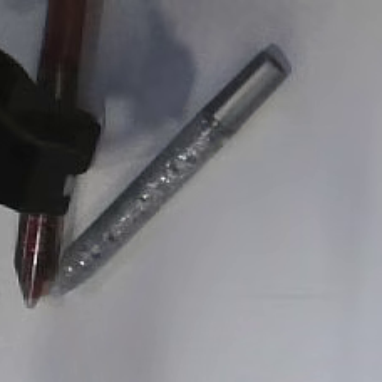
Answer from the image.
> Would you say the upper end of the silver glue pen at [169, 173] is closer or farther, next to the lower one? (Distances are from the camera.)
Closer
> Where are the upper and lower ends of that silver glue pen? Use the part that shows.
[284, 57] and [50, 291]
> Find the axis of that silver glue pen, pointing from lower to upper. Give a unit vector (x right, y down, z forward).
[0.66, -0.67, -0.34]
